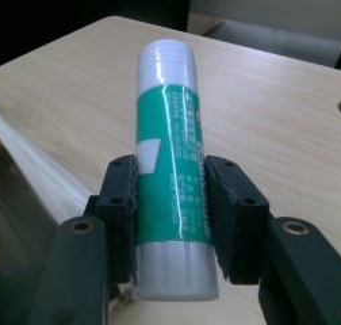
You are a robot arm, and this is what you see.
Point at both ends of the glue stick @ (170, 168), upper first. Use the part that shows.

(168, 39) and (172, 300)

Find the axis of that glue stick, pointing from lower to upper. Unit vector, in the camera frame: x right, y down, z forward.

x=-0.02, y=-0.91, z=0.42

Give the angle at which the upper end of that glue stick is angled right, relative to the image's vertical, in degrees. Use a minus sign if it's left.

-1

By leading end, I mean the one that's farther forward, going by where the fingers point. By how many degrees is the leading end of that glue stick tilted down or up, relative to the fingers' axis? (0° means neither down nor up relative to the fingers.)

47 deg up.

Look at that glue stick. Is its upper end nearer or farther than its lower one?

Farther.

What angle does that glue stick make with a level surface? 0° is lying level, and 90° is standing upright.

19 deg.

